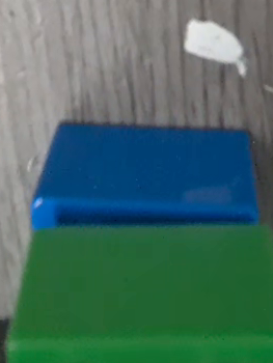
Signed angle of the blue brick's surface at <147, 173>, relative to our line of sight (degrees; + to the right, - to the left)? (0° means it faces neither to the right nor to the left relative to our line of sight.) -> 2
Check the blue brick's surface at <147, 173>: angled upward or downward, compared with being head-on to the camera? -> up
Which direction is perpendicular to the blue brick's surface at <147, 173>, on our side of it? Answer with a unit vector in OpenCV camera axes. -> (0.01, -0.82, -0.58)
